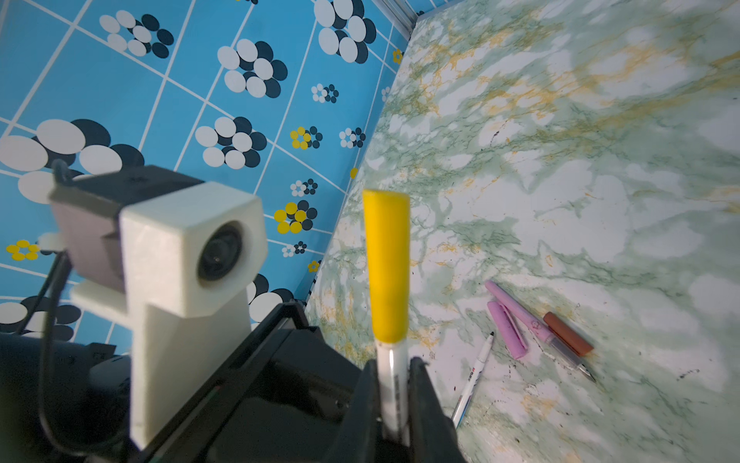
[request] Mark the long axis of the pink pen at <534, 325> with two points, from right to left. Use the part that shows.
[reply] <597, 380> and <485, 281>
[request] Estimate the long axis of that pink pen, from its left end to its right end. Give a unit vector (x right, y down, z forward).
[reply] x=0.43, y=0.50, z=-0.75
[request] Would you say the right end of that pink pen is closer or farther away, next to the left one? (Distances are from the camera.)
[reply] Closer
